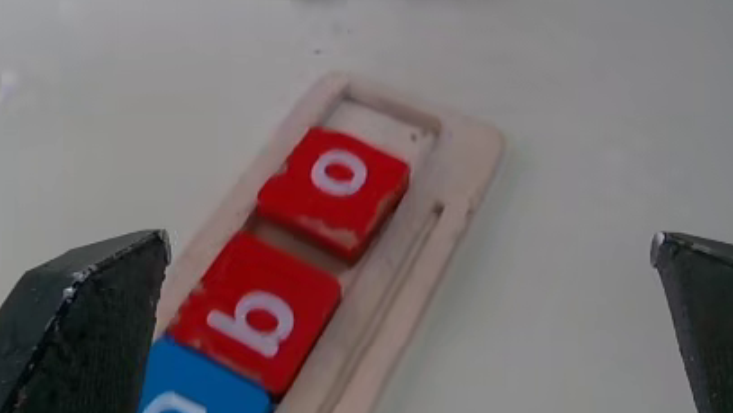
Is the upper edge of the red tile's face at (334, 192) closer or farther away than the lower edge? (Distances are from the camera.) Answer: Farther away.
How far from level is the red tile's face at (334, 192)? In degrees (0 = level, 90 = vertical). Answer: 1°.
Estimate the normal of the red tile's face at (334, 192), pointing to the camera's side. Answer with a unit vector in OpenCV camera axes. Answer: [0.05, -0.59, -0.81]
